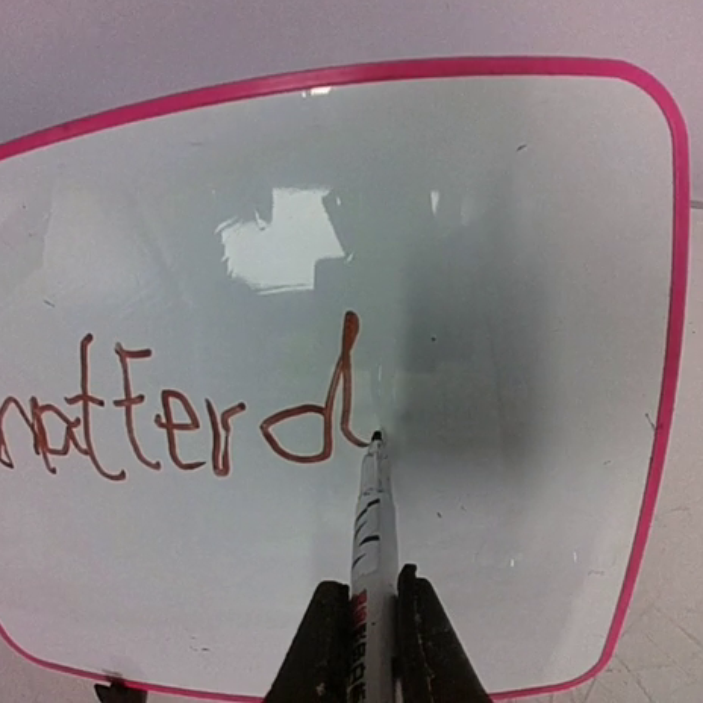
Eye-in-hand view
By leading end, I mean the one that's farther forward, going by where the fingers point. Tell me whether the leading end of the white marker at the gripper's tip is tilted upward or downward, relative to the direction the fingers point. downward
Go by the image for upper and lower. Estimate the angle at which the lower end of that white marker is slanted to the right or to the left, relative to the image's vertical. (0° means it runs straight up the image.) 1° to the left
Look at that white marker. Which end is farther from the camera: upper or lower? the upper end
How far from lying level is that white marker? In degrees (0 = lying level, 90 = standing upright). 45°
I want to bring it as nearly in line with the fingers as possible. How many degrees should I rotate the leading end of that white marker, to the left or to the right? turn it 1° to the left
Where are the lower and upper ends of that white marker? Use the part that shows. 372,702 and 377,432
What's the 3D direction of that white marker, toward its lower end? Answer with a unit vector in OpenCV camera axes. [-0.05, 0.17, -0.98]
